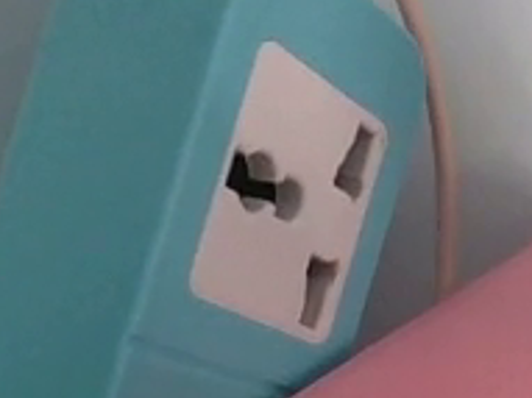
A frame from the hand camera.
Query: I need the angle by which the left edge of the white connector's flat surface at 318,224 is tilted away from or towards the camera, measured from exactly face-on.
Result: towards by 51°
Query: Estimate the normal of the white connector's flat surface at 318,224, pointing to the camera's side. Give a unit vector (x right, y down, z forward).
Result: [0.74, 0.14, -0.66]
